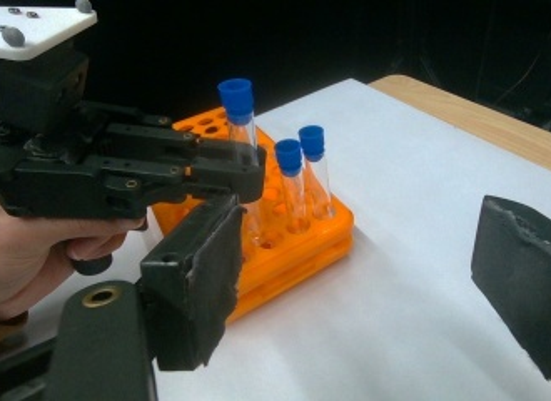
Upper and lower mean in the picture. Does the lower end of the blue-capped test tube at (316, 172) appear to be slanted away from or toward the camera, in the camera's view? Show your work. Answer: Ends: lower (323, 219); upper (309, 125)
Axis, upper to lower (right, down, forward): x=0.19, y=0.69, z=0.70
Result: away
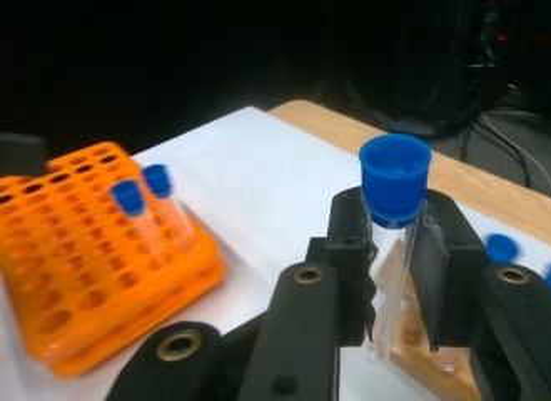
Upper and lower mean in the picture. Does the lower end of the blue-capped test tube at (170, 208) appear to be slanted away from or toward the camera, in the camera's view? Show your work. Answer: Ends: lower (190, 250); upper (151, 165)
Axis, upper to lower (right, down, forward): x=0.12, y=0.72, z=0.68
Result: away
